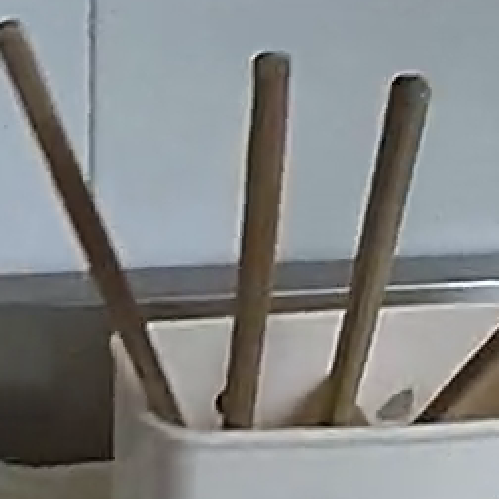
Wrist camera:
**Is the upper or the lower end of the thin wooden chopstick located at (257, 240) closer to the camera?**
the upper end

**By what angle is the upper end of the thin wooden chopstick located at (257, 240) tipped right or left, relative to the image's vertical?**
6° right

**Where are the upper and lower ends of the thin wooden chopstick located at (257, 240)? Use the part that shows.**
(275, 52) and (237, 429)

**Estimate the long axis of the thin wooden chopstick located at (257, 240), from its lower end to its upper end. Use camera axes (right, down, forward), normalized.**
(0.07, -0.74, -0.67)

